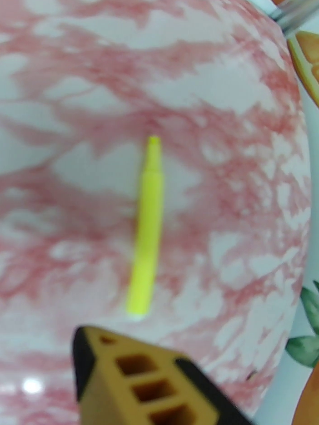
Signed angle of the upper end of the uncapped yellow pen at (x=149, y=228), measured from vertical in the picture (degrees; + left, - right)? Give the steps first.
Ends: upper (x=153, y=135); lower (x=135, y=319)
Result: -6

